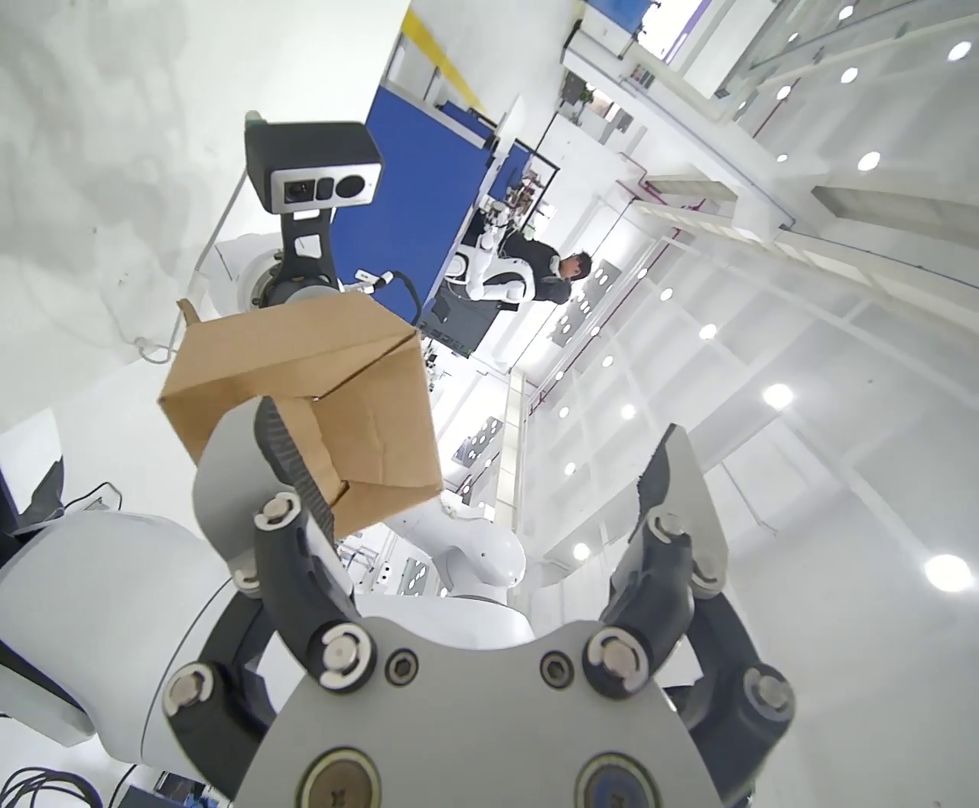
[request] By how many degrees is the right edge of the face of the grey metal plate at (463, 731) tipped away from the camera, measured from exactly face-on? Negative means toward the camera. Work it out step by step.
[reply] Normal (right, down, forward): [-0.01, -0.82, -0.57]
Result: -3
